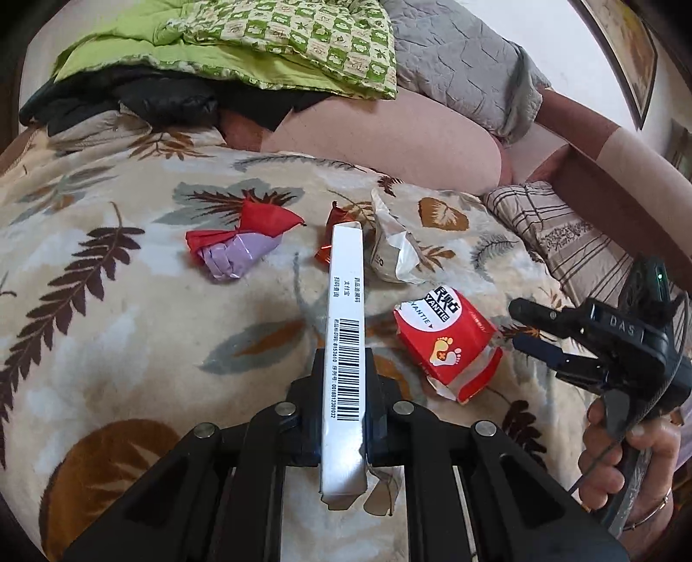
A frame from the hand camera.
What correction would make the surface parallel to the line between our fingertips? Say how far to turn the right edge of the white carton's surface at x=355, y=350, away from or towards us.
Turn it 10° towards us
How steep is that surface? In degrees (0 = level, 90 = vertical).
14°
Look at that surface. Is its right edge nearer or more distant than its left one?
More distant
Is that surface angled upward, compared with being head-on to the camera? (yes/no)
Yes
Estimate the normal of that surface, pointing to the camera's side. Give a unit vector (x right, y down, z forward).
[0.20, -0.57, -0.80]
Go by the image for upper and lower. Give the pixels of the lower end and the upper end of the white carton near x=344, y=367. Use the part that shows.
x=341, y=510 and x=347, y=221
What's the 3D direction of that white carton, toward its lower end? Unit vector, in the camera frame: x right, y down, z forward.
[-0.01, 0.81, -0.58]
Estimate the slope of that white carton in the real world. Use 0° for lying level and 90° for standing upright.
11°
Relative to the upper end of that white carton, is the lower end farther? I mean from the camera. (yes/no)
No
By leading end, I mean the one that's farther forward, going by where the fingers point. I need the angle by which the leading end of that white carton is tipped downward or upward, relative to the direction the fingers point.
41° upward
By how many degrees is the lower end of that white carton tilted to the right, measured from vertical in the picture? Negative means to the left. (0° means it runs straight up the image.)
-1
